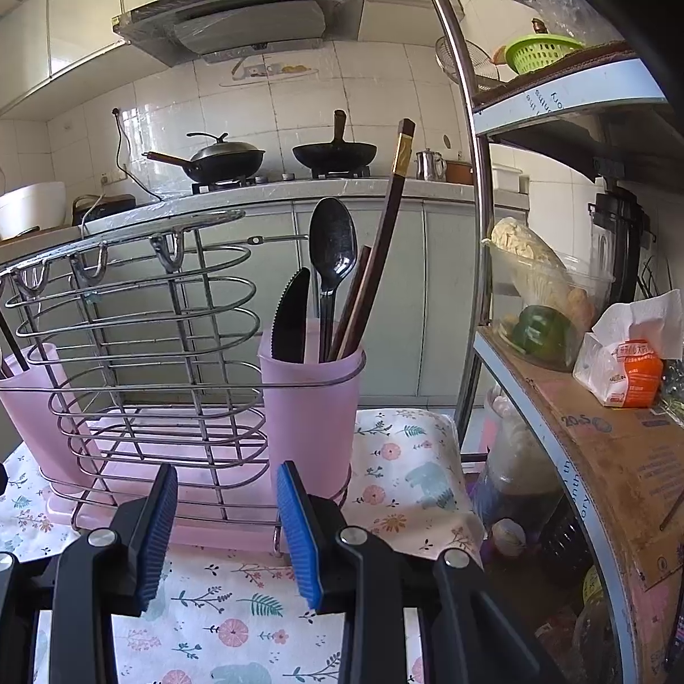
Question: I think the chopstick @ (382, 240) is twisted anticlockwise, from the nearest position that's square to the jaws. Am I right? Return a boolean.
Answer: false

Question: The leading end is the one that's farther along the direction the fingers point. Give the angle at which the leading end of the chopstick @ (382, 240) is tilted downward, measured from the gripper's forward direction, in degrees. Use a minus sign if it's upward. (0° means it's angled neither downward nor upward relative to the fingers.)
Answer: 73

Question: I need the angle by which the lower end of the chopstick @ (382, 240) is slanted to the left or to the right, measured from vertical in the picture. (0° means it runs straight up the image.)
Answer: left by 15°

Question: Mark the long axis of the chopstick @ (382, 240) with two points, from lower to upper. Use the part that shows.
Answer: (345, 361) and (409, 119)

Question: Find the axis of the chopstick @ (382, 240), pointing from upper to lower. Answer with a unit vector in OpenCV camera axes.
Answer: [-0.31, 0.89, 0.34]

